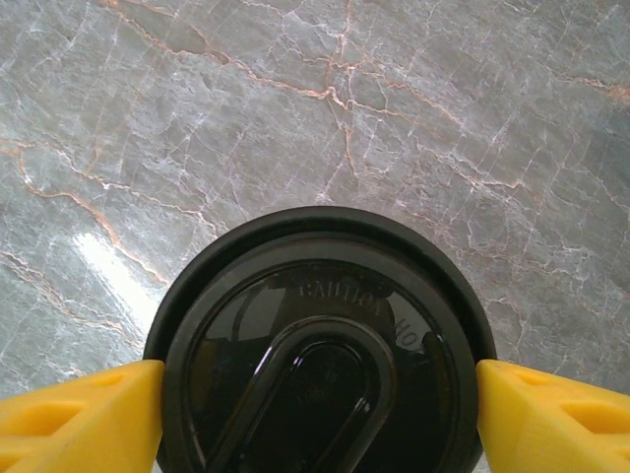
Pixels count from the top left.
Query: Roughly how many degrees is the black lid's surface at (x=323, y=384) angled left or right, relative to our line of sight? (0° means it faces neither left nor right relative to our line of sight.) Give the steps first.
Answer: Normal (right, down, forward): [0.01, -0.04, -1.00]
Result: Right by 2°
